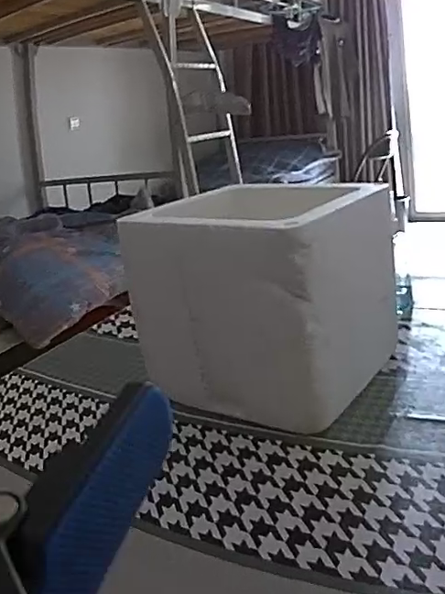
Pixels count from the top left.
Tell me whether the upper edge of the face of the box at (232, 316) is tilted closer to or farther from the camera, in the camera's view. Closer.
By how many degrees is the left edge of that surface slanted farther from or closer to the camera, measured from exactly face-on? Farther by 38°.
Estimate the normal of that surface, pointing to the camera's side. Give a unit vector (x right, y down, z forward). [-0.59, 0.34, -0.73]
